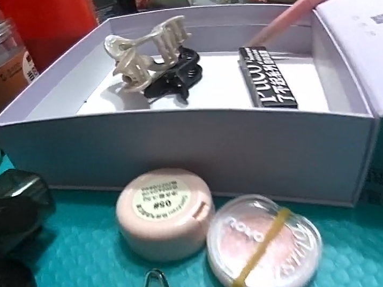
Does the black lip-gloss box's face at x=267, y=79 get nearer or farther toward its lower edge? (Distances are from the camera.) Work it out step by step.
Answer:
Normal (right, down, forward): x=-0.15, y=-0.80, z=-0.59
Result: Nearer.
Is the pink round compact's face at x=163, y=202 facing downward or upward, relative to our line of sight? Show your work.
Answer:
Normal (right, down, forward): x=-0.15, y=-0.78, z=-0.61
Result: Upward.
